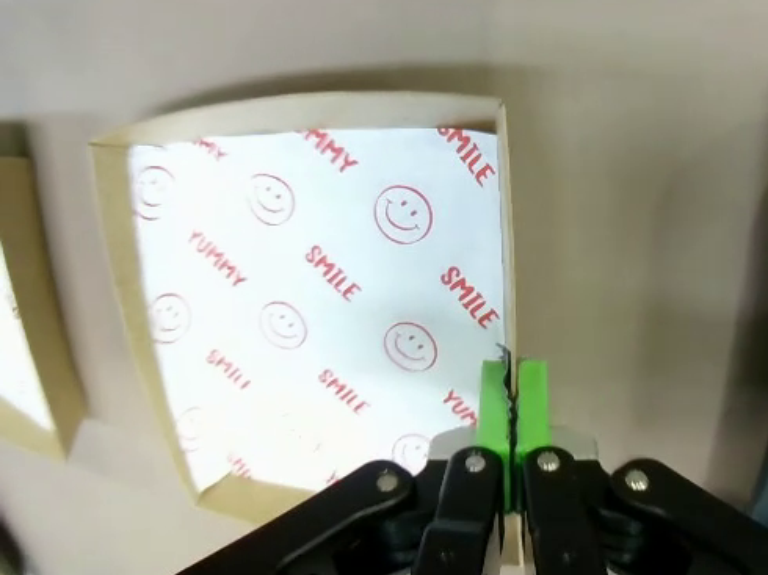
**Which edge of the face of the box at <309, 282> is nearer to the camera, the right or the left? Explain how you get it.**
Normal (right, down, forward): x=-0.31, y=0.38, z=-0.87
Result: Right

